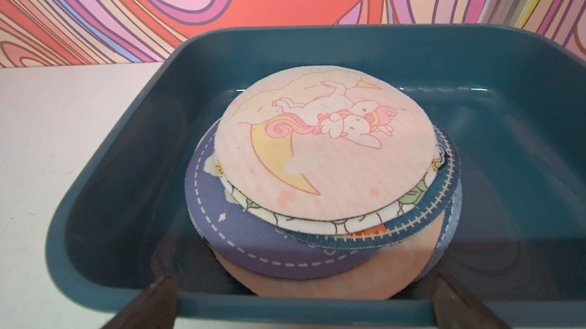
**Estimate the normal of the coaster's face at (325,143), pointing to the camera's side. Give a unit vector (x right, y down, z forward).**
[-0.08, -0.66, -0.75]

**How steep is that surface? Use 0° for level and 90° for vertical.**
1°

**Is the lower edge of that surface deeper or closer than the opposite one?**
closer

